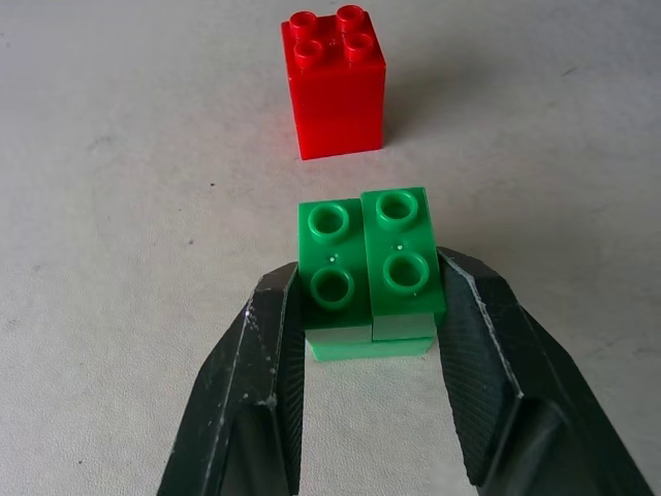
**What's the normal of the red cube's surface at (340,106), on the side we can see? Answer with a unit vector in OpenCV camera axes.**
[0.10, 0.85, -0.51]

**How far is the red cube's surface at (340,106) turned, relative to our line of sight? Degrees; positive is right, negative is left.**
9

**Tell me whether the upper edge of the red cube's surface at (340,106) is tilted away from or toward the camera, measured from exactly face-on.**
toward

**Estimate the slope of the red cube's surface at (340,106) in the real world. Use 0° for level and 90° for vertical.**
89°

